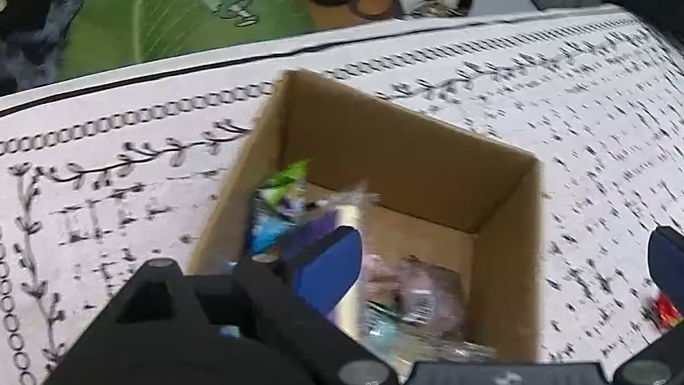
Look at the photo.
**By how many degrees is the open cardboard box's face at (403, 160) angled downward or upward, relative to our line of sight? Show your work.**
Normal (right, down, forward): x=-0.28, y=0.76, z=-0.58
Result: Down by 47°

